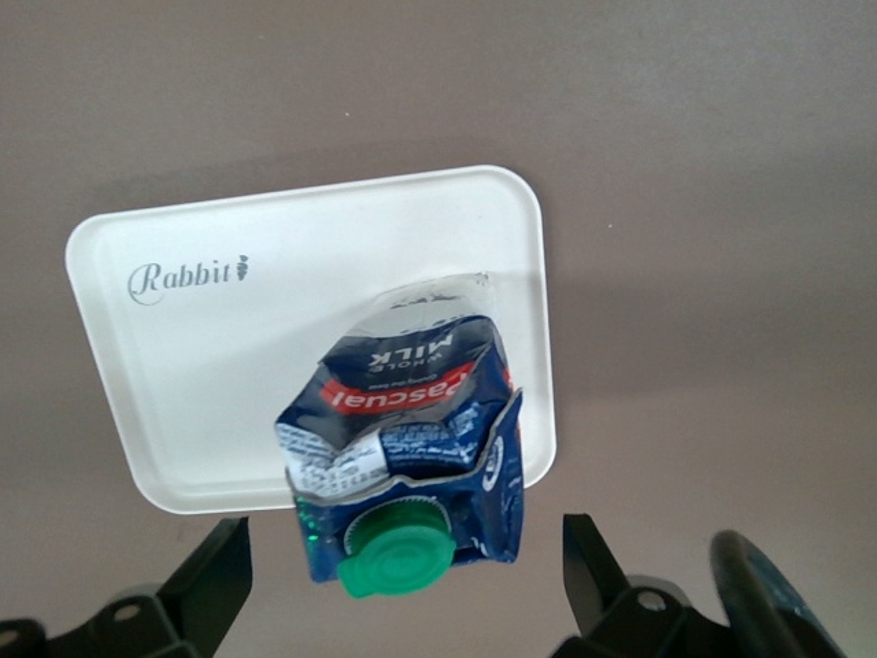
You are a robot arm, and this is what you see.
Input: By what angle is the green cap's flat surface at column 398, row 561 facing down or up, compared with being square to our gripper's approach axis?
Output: down by 19°
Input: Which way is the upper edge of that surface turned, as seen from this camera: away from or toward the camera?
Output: toward the camera
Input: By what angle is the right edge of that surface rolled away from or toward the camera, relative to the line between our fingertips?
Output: away from the camera by 7°
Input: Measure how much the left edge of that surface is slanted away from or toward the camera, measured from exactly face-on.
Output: toward the camera by 7°
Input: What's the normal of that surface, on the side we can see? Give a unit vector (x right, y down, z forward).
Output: (0.13, 0.43, -0.89)
